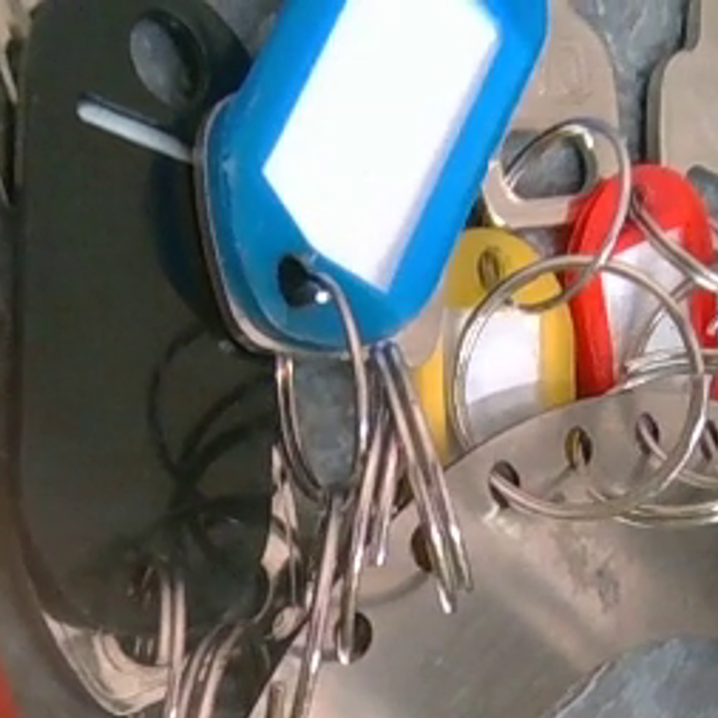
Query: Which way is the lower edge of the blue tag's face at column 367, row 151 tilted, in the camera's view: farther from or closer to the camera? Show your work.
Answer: Normal (right, down, forward): (0.57, -0.14, -0.81)
Result: closer
